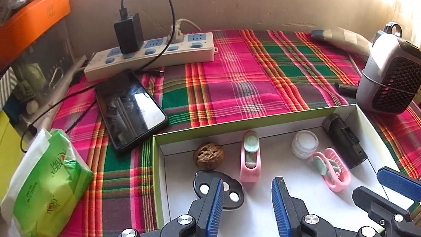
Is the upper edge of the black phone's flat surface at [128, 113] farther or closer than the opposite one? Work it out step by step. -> Normal (right, down, forward): [-0.04, -0.66, -0.75]
Result: farther
